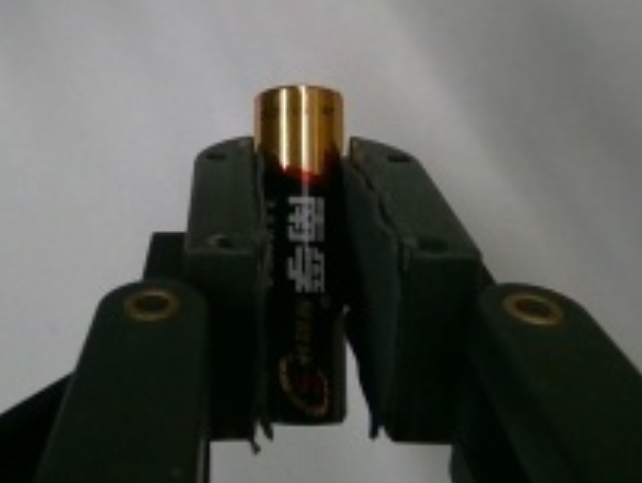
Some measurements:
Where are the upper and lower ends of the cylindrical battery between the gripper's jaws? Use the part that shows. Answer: <300, 86> and <309, 424>
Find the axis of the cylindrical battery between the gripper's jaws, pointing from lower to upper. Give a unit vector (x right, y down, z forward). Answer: x=-0.03, y=-0.97, z=0.26
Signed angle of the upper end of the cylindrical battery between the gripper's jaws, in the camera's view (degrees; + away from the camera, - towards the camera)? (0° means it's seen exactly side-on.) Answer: 15
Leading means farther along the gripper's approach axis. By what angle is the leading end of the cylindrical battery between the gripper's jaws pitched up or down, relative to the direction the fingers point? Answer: Up by 49 degrees.
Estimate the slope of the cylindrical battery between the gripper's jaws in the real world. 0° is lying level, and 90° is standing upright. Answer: 4 degrees.
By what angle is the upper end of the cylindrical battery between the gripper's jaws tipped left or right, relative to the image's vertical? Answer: Left by 1 degree.
